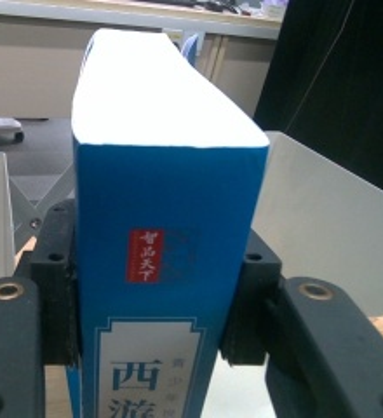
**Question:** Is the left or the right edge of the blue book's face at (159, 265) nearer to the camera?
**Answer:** Left.

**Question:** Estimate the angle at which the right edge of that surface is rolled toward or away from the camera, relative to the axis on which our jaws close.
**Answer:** Away by 3°.

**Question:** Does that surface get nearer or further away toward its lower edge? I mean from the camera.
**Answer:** Further away.

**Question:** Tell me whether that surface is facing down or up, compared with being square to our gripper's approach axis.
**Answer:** Down.

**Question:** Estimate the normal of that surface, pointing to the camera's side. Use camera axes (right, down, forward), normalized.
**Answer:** [0.26, 0.50, -0.83]

